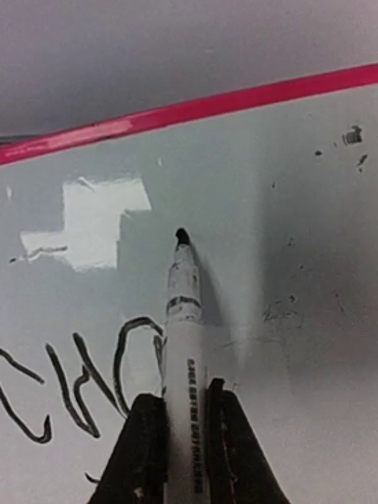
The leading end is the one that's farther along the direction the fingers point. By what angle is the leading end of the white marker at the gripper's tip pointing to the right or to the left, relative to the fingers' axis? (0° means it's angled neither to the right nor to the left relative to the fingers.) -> 0 deg
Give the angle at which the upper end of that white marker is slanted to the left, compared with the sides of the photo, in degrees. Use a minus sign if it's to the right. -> 1
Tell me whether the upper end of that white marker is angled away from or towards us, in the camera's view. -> away
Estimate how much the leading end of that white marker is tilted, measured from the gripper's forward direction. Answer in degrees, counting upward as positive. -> -2
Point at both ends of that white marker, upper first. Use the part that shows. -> (x=183, y=228) and (x=185, y=503)
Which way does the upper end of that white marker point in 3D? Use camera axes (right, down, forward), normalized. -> x=-0.02, y=-0.55, z=0.84
